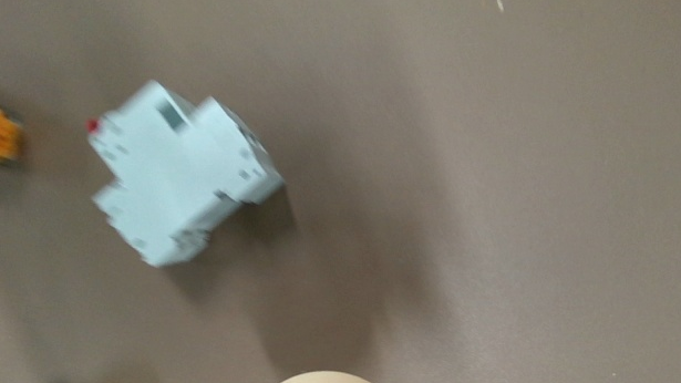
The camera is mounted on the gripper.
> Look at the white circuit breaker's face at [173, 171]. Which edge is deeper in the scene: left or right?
left
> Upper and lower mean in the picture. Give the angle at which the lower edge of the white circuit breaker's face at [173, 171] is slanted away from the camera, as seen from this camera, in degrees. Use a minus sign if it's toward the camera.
-6
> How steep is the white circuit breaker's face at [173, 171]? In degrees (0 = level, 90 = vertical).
0°
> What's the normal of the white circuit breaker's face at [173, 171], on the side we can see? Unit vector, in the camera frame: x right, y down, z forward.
[-0.10, -0.07, -0.99]
